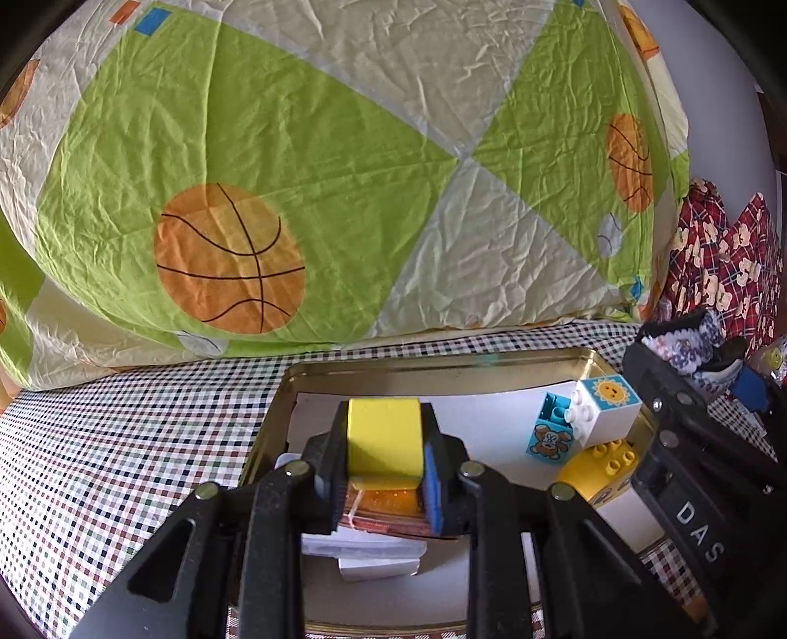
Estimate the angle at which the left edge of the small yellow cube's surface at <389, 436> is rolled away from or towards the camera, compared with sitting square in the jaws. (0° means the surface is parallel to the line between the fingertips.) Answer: Away from the camera by 4 degrees
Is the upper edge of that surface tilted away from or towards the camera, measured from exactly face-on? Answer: Away from the camera
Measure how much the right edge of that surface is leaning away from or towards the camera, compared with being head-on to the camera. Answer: Towards the camera by 2 degrees
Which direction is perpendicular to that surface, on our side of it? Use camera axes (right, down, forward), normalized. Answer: x=-0.03, y=-0.62, z=-0.78
